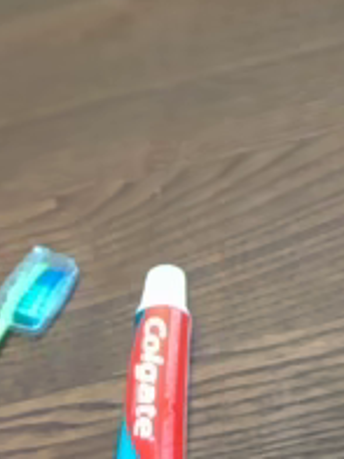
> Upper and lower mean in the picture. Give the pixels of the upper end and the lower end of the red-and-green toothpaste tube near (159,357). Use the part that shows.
(168,265) and (149,458)
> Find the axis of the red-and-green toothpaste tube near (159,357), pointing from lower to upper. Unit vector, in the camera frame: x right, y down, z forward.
[0.06, -0.76, 0.64]
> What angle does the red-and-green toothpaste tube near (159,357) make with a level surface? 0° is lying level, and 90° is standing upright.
6 degrees
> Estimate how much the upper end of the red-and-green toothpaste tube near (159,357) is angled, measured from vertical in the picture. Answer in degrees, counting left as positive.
-6
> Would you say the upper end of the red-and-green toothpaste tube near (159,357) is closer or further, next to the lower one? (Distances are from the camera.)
Further
